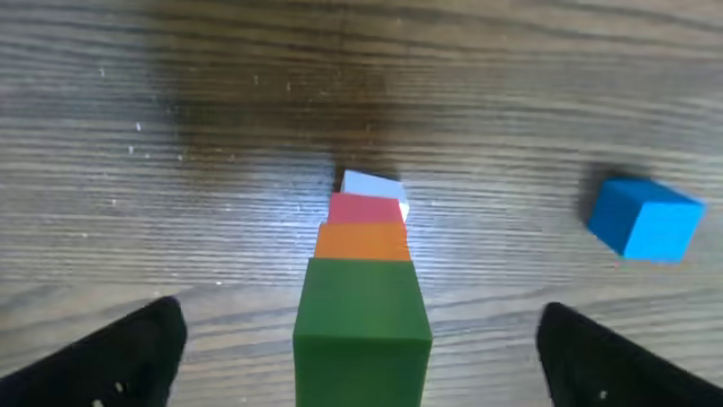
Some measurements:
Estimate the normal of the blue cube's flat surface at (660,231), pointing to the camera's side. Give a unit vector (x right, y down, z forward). (-0.03, 0.38, -0.93)
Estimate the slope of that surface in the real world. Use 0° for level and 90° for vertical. 4 degrees.
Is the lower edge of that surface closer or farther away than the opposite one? Farther away.
